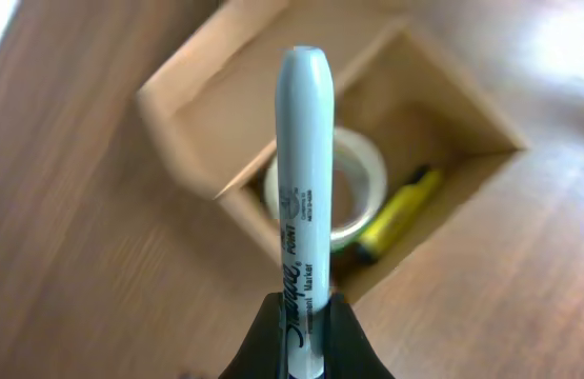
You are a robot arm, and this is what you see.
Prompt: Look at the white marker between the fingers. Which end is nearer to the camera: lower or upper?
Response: the upper end

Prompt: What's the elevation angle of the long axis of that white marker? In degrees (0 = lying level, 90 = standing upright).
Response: 15°

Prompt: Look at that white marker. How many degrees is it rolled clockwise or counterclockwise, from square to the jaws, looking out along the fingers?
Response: 0°

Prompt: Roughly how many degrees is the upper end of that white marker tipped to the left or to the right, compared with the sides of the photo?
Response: 0°

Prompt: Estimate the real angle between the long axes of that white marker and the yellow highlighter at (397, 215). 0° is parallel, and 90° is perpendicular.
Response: 58°

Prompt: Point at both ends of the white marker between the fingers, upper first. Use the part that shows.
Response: (306, 46) and (304, 378)

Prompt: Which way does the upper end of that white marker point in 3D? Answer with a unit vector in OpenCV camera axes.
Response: [-0.01, -0.95, -0.31]

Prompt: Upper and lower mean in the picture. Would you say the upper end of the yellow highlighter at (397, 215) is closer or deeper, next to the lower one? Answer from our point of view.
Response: deeper

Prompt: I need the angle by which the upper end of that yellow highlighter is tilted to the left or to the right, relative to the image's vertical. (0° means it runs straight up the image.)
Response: 40° to the right

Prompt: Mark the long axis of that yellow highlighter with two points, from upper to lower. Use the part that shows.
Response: (435, 169) and (360, 259)

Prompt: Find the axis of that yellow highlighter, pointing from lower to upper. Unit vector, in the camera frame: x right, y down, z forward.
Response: [0.68, -0.67, 0.31]

